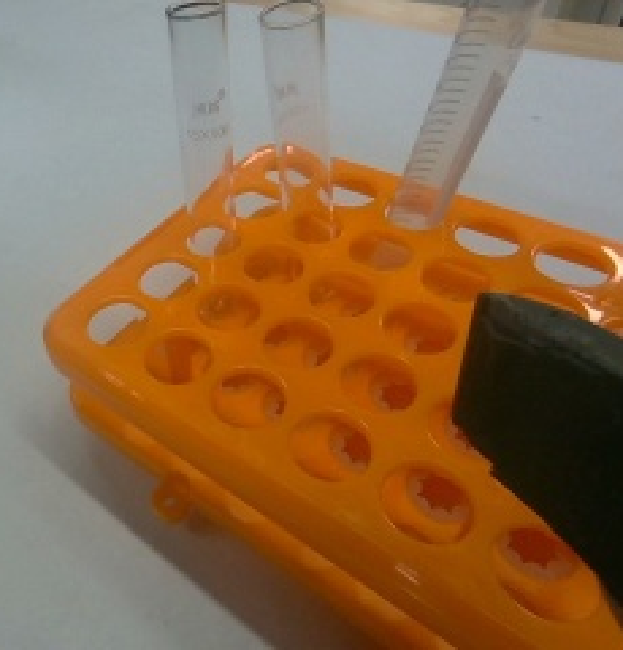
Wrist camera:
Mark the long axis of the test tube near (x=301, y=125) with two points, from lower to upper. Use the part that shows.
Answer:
(x=312, y=239) and (x=287, y=0)
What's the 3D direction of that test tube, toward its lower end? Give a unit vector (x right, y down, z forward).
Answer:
x=0.07, y=0.63, z=0.77
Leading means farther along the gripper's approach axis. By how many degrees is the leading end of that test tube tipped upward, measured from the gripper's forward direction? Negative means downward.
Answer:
-59
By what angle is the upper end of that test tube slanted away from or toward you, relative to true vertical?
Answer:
toward by 3 degrees
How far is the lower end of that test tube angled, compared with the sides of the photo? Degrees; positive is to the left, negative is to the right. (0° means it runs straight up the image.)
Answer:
-6
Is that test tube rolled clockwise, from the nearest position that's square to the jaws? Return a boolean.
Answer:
false
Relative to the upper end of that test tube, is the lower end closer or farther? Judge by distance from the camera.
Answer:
farther
